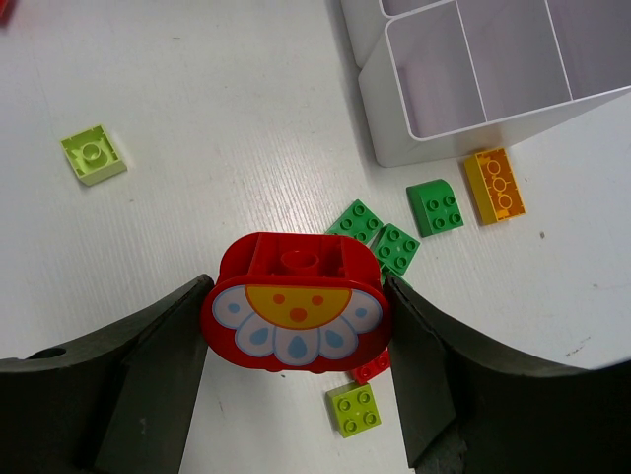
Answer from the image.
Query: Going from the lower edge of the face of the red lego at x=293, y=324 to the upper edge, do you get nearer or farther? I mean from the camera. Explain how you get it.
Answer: Normal (right, down, forward): x=0.02, y=0.32, z=-0.95
Result: nearer
